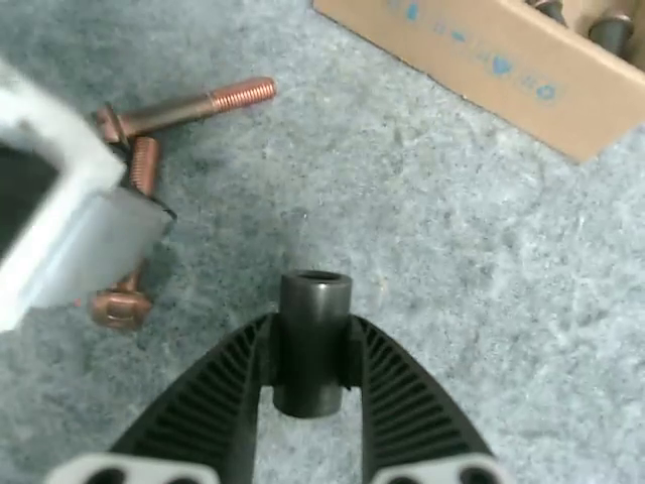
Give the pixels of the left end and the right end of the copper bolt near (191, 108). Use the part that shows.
(101, 133) and (275, 85)
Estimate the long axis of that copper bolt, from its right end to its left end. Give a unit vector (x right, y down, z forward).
x=-0.85, y=0.38, z=-0.36
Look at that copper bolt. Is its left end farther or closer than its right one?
Closer.
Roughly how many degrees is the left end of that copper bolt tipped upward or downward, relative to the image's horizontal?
16° down.
